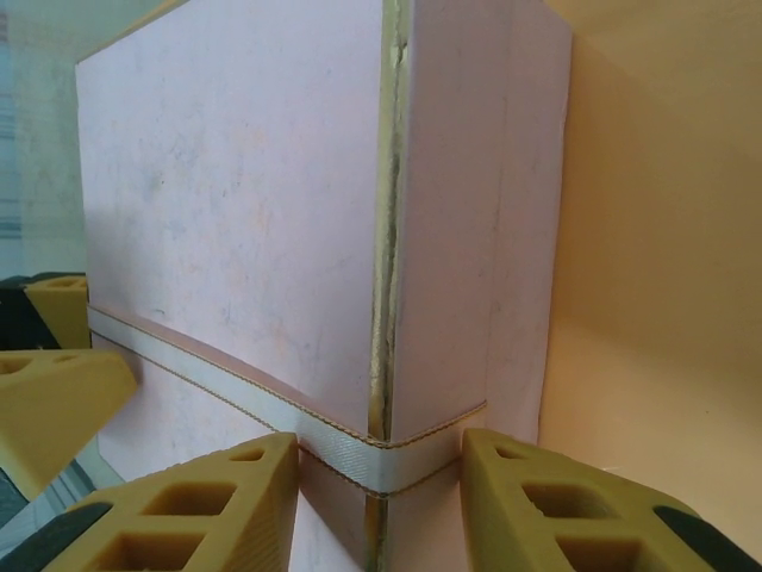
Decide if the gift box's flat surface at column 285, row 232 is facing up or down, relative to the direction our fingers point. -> up
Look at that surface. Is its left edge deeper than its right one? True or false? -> true
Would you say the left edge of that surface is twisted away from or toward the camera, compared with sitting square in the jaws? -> away from the camera
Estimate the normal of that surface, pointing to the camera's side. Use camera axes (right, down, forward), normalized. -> x=-0.67, y=0.09, z=-0.74
